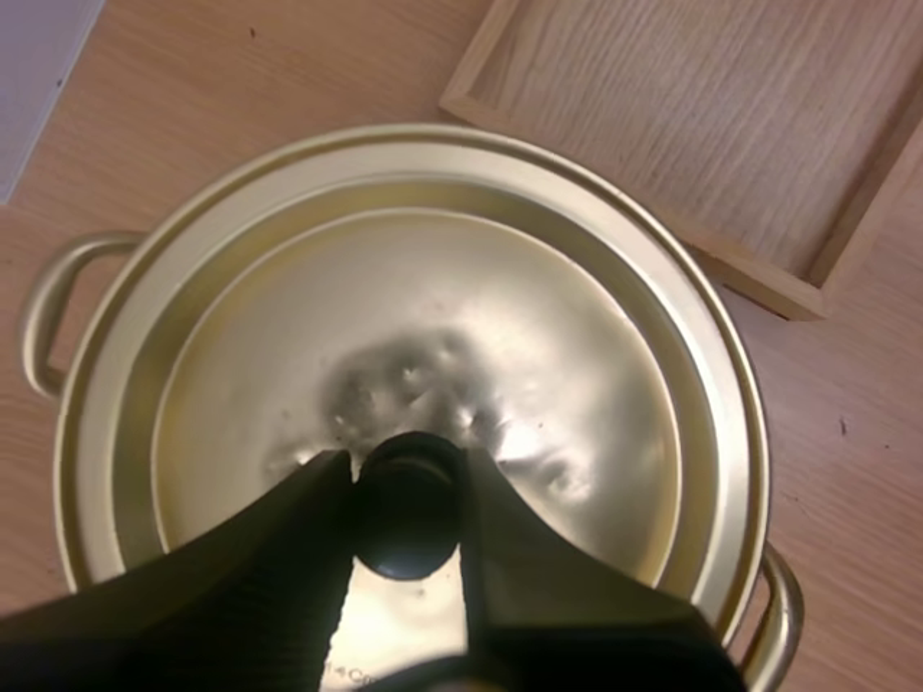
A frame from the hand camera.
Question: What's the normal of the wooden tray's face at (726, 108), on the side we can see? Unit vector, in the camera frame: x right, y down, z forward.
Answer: x=-0.05, y=0.04, z=-1.00

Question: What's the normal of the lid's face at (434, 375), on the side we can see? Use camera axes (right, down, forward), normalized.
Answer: x=-0.01, y=0.04, z=-1.00

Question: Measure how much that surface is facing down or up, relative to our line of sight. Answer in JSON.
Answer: {"direction": "down", "degrees": 5}

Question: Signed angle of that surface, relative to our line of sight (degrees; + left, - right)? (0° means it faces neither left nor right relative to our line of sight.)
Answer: 3

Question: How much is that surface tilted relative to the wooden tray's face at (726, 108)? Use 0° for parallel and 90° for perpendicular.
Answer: 2 deg.

